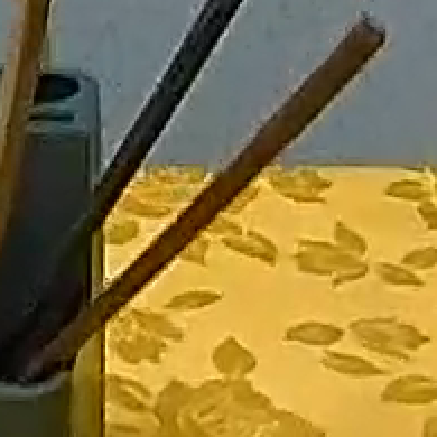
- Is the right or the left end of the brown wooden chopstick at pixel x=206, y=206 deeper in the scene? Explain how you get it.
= Ends: right x=379, y=25; left x=24, y=380
Axis, left to right (right, down, forward): (0.57, -0.54, -0.62)
Result: Left
